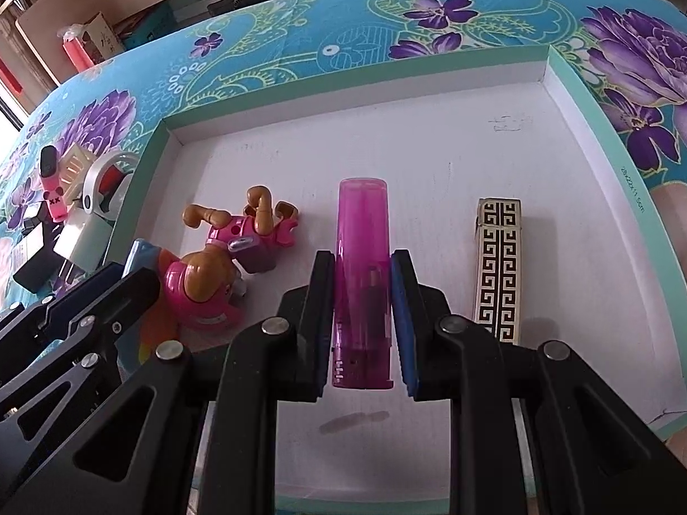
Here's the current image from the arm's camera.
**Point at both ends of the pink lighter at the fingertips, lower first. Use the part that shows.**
(362, 390) and (360, 178)

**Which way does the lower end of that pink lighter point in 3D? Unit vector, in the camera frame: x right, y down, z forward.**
[-0.01, 0.96, -0.27]

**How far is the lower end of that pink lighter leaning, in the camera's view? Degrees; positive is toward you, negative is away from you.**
12

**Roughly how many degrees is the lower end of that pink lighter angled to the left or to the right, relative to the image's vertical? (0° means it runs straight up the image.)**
0 degrees

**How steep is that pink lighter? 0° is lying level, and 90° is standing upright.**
6 degrees

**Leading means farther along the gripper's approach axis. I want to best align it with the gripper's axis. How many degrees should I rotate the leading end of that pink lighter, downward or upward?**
turn it downward by 46 degrees

